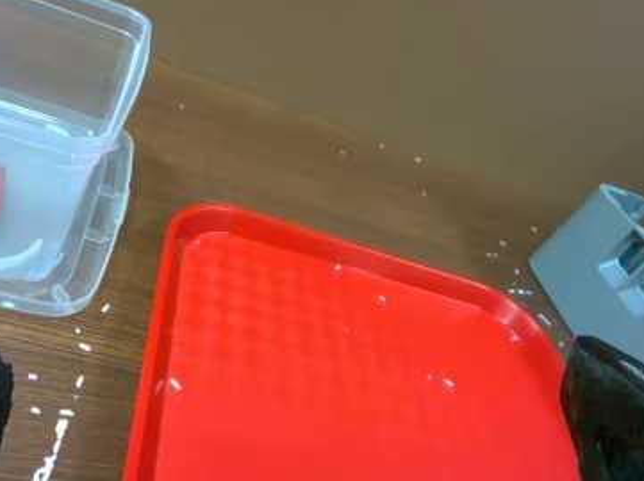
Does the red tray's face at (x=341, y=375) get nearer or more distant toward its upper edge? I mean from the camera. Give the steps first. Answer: Normal (right, down, forward): (0.44, -0.72, -0.54)
Result: More distant.
